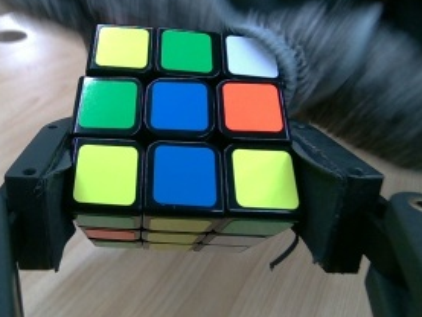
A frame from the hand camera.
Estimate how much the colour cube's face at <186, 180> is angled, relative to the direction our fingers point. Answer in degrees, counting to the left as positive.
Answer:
1
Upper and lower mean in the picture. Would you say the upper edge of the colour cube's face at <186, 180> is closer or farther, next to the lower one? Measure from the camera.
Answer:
Farther.
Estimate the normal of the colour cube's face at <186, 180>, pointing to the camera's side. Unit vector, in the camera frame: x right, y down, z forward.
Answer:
[0.18, -0.34, -0.93]
